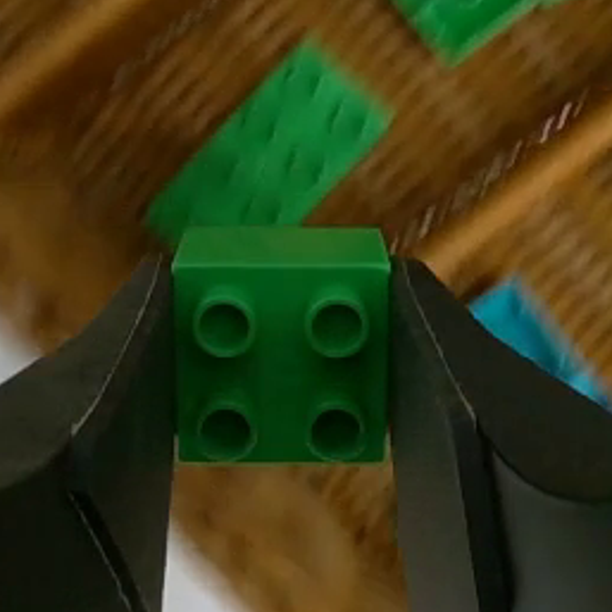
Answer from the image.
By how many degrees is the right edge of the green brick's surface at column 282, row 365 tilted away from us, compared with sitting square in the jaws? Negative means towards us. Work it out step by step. Normal (right, down, forward): [0.05, 0.31, -0.95]
Line between the fingertips: [1.00, -0.01, 0.01]
Result: 2
